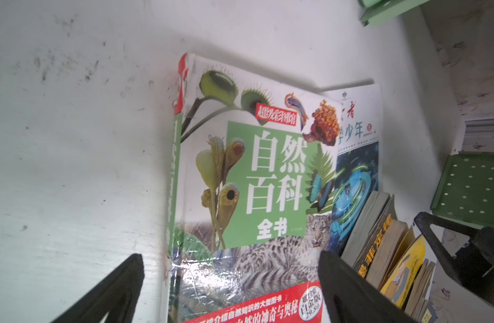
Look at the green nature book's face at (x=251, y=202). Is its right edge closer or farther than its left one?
farther

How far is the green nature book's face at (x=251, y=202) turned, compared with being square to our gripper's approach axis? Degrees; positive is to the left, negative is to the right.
-27

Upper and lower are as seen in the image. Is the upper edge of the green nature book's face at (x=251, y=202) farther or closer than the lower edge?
closer

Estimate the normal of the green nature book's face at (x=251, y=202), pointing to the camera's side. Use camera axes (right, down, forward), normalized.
[0.51, 0.09, -0.86]

